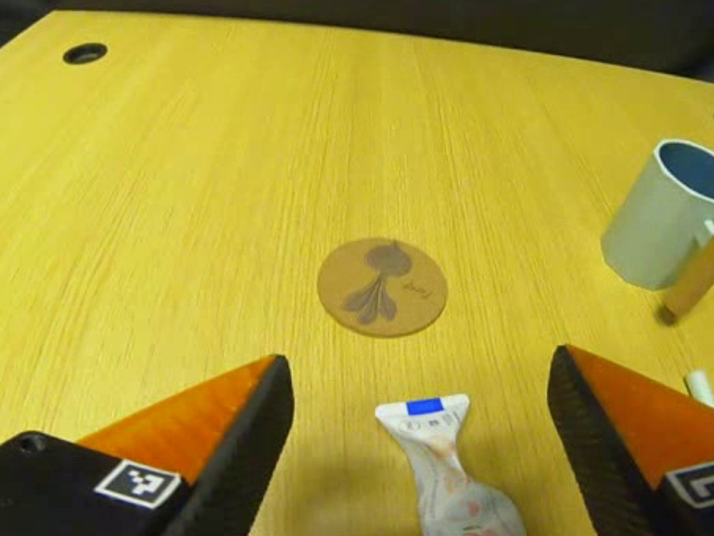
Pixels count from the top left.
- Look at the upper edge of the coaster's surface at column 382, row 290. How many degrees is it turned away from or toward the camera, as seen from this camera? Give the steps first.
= Normal (right, down, forward): x=0.10, y=-0.56, z=-0.82
Result: Away by 32°
